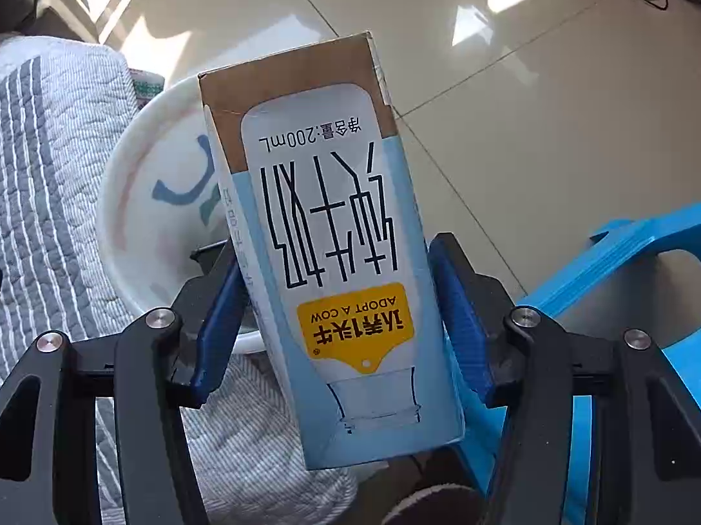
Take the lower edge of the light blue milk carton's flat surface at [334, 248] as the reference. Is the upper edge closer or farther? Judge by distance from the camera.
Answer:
Closer.
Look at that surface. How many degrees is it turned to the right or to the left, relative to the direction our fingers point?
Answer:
0 degrees.
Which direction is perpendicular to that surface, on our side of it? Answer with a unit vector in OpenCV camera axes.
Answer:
x=0.02, y=0.19, z=-0.98
